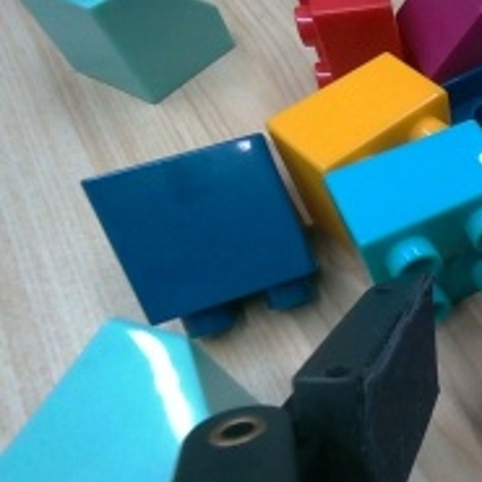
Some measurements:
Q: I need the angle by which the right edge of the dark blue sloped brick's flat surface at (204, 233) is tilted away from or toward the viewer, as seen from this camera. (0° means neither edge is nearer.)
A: Toward the viewer by 15 degrees.
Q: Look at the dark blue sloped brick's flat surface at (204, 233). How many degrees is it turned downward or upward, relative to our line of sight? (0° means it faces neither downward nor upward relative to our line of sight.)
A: Downward by 1 degree.
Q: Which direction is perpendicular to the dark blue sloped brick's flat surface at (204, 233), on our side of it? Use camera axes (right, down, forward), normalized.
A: [-0.21, 0.02, -0.98]
